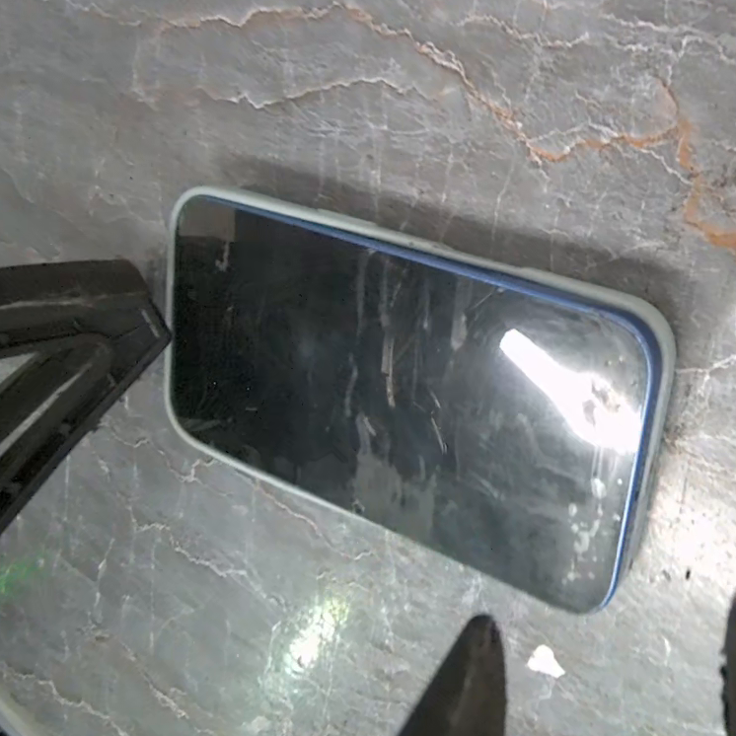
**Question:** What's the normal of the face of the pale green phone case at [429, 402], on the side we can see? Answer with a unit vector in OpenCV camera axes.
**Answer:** x=-0.61, y=0.26, z=-0.75

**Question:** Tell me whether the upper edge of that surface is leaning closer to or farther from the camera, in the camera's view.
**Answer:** Closer to the camera

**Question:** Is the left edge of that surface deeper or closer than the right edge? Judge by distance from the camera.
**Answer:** Deeper

